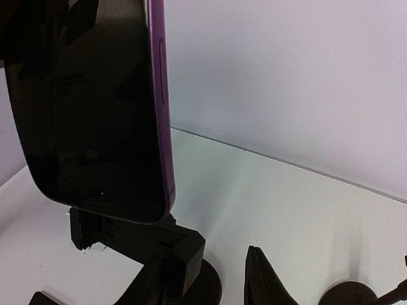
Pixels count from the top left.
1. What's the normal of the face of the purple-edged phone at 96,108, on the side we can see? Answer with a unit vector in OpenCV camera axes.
(-0.18, 0.39, -0.90)
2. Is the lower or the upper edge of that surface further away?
the lower edge
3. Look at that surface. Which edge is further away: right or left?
the left edge
